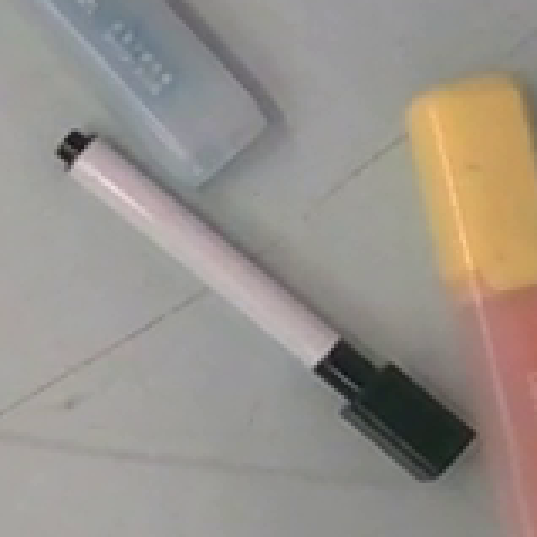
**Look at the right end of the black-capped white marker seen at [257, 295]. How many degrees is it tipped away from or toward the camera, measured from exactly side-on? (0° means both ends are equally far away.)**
0 degrees

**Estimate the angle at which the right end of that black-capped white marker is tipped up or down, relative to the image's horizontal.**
Down by 40 degrees

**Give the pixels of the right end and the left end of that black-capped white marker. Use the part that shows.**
[455, 460] and [66, 138]

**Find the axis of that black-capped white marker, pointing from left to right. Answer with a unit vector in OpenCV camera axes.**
x=0.76, y=0.65, z=-0.01

